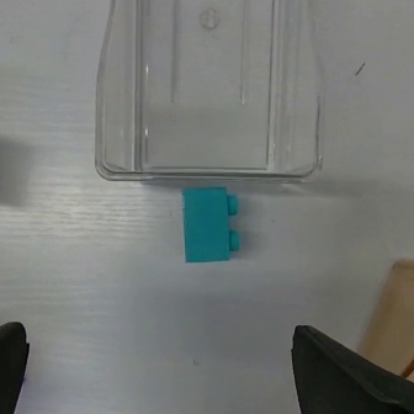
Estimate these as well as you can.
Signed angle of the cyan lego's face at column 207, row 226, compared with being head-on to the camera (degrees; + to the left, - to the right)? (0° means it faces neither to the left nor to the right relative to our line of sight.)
0
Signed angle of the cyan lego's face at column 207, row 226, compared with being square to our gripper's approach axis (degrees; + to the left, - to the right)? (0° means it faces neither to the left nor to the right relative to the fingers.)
4
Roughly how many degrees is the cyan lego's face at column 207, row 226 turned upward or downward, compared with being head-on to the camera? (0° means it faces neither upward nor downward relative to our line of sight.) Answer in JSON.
{"direction": "down", "degrees": 3}
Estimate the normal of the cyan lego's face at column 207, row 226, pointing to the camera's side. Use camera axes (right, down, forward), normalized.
x=0.00, y=0.01, z=-1.00
